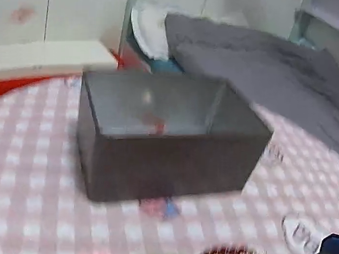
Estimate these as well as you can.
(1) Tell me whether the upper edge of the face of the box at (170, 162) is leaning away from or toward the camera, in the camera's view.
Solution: Toward
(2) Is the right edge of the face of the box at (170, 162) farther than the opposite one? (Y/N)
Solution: Y
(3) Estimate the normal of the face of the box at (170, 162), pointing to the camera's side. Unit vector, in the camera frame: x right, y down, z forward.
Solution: [0.32, 0.59, -0.74]
